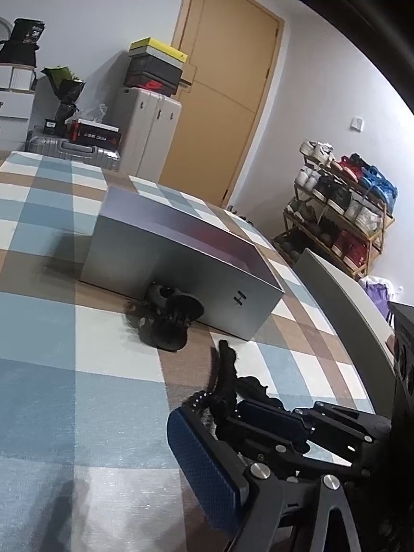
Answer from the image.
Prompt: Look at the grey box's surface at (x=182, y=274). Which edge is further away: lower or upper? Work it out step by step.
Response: Normal (right, down, forward): (0.18, 0.50, -0.84)
Result: the lower edge

